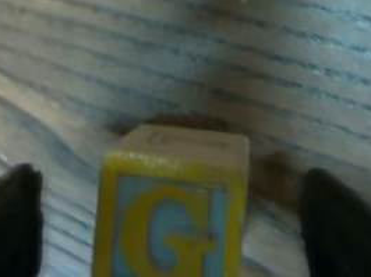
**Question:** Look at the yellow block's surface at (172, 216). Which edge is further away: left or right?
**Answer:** left

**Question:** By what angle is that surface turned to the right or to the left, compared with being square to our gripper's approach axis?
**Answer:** 9 deg left

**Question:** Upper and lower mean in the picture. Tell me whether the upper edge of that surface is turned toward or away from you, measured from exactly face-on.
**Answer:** toward

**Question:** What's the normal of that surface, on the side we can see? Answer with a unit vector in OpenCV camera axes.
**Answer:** (-0.14, 0.21, -0.97)

